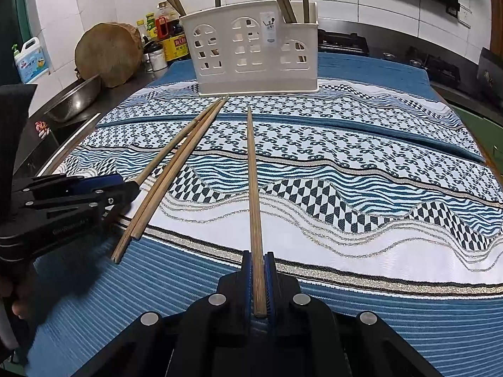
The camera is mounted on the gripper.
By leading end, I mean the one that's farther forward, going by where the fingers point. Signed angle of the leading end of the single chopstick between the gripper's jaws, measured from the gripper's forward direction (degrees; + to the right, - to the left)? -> -3
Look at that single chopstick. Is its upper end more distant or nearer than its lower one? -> more distant
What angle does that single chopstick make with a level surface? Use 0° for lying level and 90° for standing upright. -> 3 deg
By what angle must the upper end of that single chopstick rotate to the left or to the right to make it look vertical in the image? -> turn it 3 deg to the right
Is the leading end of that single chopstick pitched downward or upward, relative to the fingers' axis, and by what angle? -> 33 deg upward
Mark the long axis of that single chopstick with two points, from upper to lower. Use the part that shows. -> (248, 107) and (261, 317)
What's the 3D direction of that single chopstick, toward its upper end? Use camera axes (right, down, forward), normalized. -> [-0.03, -0.70, 0.72]
